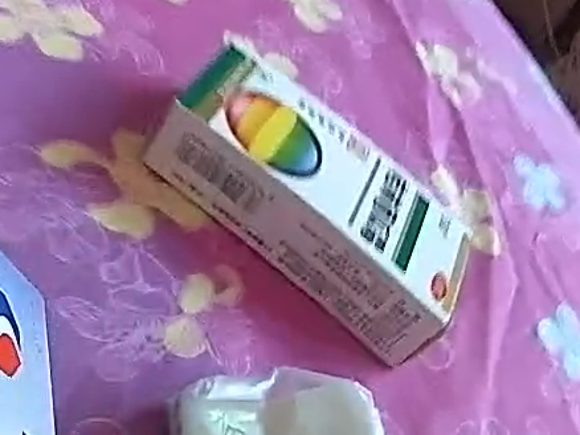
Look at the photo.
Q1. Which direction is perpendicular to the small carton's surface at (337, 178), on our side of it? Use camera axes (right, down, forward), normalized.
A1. [0.53, -0.59, -0.61]

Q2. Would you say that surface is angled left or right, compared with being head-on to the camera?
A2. right

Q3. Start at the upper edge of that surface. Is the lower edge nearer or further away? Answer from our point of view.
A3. nearer

